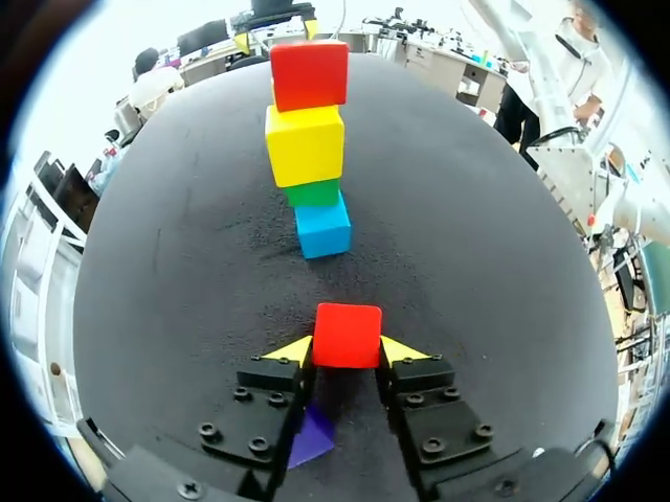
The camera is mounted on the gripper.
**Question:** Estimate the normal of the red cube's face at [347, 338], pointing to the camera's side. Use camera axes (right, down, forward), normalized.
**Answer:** x=0.00, y=-0.49, z=-0.87

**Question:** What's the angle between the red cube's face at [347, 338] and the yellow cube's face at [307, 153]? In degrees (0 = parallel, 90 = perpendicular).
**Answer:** 85°

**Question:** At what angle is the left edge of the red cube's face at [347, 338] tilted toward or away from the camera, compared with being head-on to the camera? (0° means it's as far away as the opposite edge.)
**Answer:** 3° toward the camera

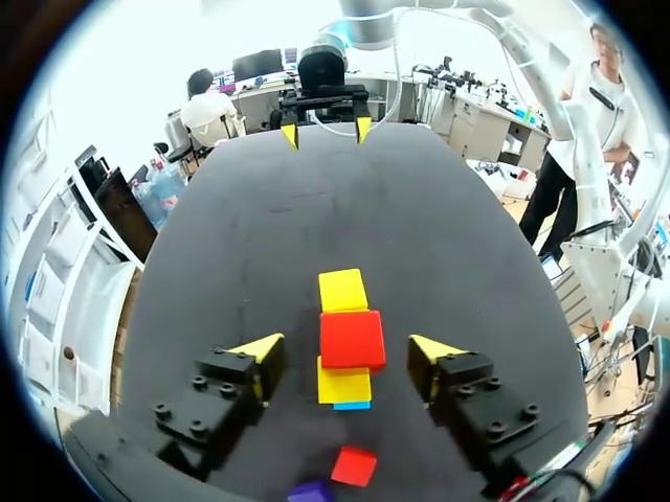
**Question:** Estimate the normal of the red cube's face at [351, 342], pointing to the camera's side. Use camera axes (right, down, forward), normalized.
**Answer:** x=-0.04, y=-0.60, z=-0.80

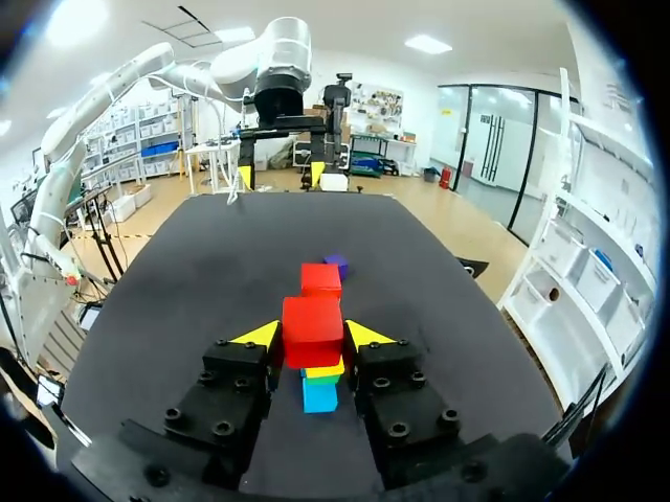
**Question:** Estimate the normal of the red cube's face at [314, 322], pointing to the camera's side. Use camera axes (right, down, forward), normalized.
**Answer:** x=0.05, y=-0.85, z=-0.52

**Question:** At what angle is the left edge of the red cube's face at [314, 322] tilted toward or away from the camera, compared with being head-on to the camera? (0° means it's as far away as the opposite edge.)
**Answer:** 0°

